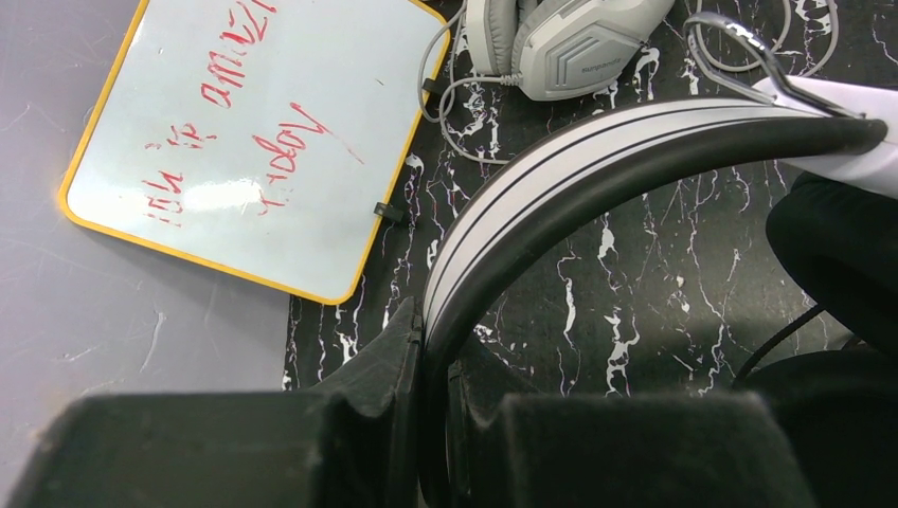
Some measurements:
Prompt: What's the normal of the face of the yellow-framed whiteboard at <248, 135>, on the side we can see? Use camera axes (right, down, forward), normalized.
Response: (0.42, 0.07, -0.90)

